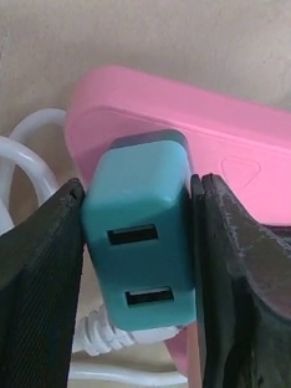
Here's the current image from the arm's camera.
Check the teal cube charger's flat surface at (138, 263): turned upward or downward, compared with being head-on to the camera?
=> Down.
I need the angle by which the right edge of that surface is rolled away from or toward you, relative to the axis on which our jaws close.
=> Away by 1 degree.
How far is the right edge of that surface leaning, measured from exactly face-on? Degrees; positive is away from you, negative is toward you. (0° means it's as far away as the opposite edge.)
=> -2
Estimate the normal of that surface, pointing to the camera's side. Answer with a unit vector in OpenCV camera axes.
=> x=-0.02, y=0.53, z=-0.85
